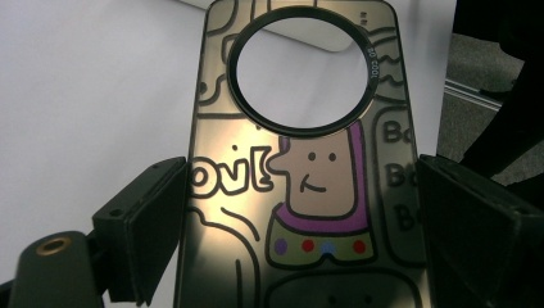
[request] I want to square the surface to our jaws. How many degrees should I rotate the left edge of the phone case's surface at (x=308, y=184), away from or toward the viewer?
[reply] Turn it 1° toward the viewer.
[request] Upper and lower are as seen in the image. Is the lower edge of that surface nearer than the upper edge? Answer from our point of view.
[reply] Yes.
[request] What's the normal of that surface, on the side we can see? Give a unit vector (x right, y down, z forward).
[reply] [-0.01, -0.32, -0.95]
